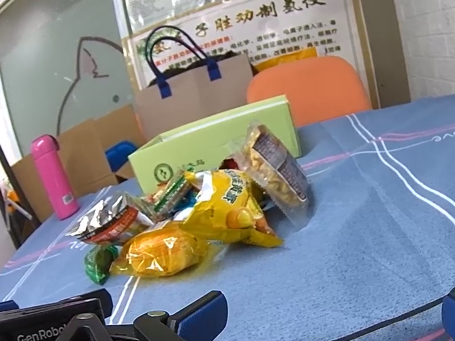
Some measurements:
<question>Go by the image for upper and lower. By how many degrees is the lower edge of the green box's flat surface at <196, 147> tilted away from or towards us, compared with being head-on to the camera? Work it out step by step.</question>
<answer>Normal (right, down, forward): (-0.14, 0.30, -0.94)
Result: 14 degrees away.</answer>
